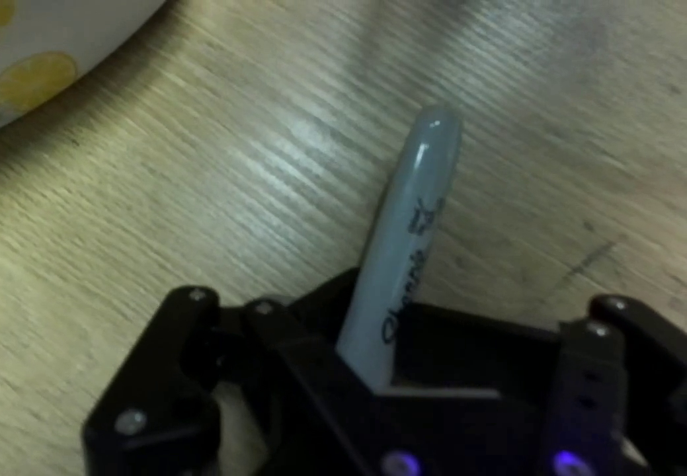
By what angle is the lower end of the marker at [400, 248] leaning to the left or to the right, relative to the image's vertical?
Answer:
19 degrees left
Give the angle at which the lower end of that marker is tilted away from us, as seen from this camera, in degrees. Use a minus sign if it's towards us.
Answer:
-12
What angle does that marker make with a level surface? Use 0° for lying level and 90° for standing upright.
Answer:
1 degree
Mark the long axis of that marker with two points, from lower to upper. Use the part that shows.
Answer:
[353, 384] and [448, 108]
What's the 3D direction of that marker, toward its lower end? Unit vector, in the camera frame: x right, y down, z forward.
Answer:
[-0.33, 0.93, -0.17]
